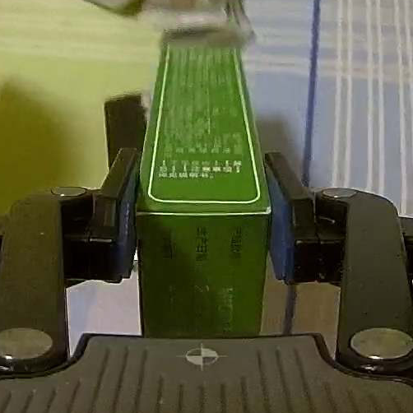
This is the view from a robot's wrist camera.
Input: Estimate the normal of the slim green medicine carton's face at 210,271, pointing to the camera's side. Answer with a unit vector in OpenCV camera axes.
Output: [0.00, 0.57, -0.82]
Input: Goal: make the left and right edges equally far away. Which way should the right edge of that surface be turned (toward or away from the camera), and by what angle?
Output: 0 degrees
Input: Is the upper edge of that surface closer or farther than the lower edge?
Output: closer
